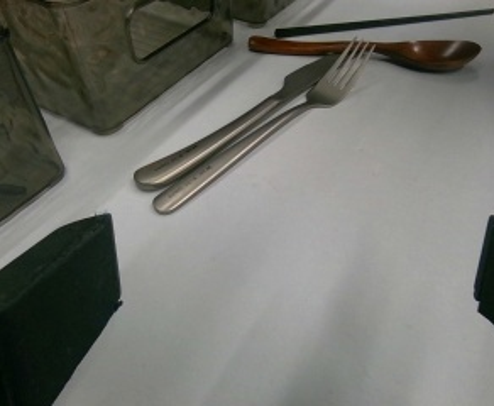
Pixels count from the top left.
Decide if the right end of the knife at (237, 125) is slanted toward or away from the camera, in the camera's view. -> away
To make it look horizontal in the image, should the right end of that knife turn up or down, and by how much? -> turn it 34° down
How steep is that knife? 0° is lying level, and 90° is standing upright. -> 0°
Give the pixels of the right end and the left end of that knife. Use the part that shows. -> (337, 57) and (141, 191)
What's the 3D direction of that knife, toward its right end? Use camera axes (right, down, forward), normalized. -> [0.65, -0.57, 0.50]
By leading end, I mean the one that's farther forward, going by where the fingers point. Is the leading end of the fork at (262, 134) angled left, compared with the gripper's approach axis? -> no
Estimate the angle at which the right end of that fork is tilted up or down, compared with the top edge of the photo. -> 34° up
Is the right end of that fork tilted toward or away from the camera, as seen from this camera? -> away
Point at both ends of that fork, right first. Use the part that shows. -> (378, 55) and (154, 208)
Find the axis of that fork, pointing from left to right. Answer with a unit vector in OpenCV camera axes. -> [0.68, -0.55, 0.48]
